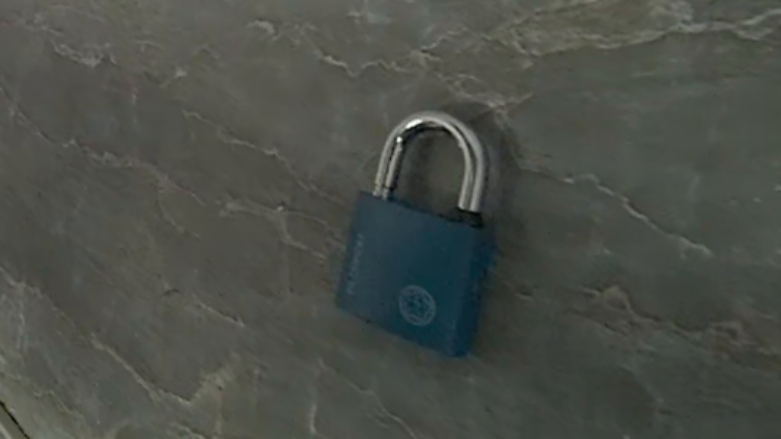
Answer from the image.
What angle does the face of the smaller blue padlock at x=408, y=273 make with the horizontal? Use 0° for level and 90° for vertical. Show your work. Normal (right, down, forward): [-0.53, -0.08, -0.85]
Up: [-0.59, -0.06, -0.81]
Result: 4 degrees
